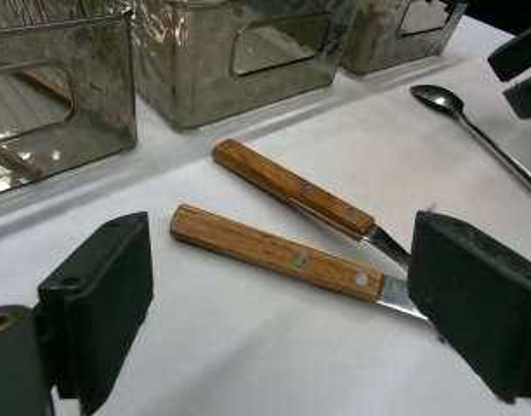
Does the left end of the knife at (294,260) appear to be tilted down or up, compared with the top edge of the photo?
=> up
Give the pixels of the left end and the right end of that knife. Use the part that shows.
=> (172,219) and (429,304)
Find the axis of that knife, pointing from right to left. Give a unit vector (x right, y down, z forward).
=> [-0.95, -0.30, 0.09]
